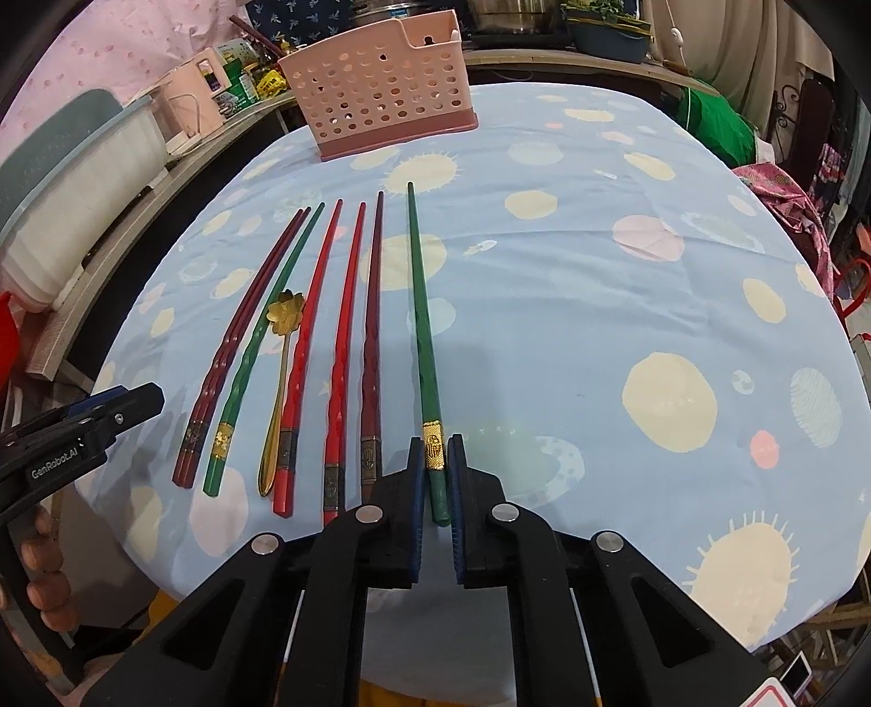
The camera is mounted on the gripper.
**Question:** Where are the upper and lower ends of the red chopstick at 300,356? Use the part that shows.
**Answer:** 341,199 and 281,517

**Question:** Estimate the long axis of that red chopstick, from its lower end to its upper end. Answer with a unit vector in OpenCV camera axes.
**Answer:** (-0.06, -0.82, 0.56)

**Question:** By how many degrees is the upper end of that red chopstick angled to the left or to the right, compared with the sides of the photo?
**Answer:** To the right by 11 degrees.

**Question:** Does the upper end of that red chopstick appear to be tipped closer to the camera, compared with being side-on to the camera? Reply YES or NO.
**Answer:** NO

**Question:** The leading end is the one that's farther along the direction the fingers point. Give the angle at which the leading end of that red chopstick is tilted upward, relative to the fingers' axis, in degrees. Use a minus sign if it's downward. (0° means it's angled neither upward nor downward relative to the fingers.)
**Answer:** 43

